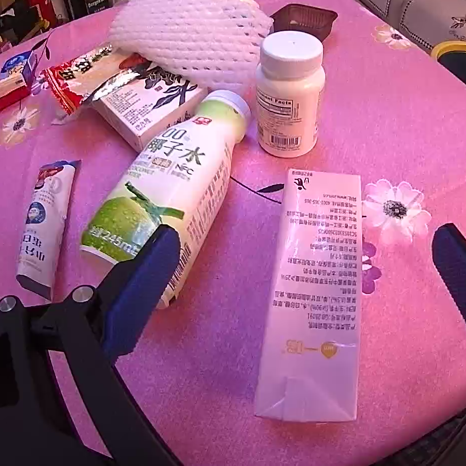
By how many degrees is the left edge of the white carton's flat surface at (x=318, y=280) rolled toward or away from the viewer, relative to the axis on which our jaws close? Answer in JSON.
{"direction": "toward", "degrees": 2}
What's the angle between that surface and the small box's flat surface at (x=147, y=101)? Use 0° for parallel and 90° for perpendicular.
8 degrees
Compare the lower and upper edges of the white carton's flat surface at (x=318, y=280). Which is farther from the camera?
upper
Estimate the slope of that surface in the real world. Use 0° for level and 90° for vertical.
2 degrees
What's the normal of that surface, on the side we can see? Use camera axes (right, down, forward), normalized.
(-0.13, -0.42, -0.90)
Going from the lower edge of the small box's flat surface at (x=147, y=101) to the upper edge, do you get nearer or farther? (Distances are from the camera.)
farther
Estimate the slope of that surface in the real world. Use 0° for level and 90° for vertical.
8 degrees
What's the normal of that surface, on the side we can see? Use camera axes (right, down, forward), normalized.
(-0.02, -0.37, -0.93)
